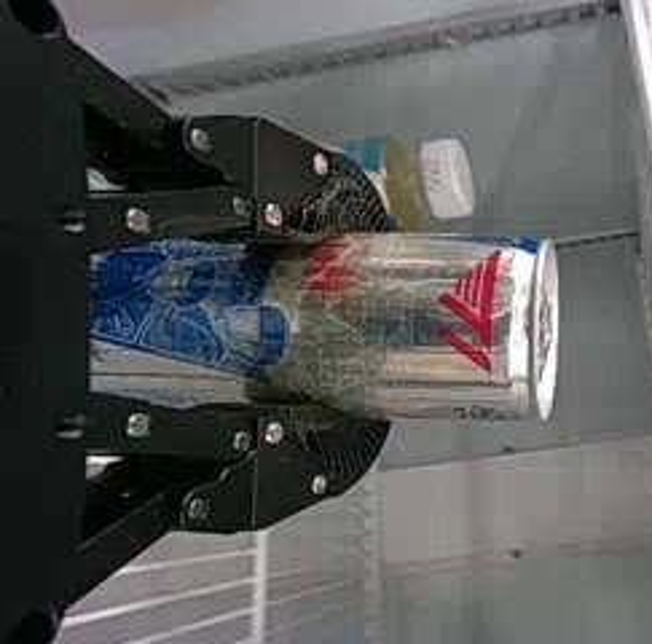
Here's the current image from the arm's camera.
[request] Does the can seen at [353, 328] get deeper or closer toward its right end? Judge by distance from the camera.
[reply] Closer.
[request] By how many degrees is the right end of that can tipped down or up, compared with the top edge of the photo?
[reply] 2 degrees down.
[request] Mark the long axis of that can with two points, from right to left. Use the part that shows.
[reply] [557, 334] and [90, 320]
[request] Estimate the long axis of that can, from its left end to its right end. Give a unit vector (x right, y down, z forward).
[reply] [0.89, 0.03, -0.45]
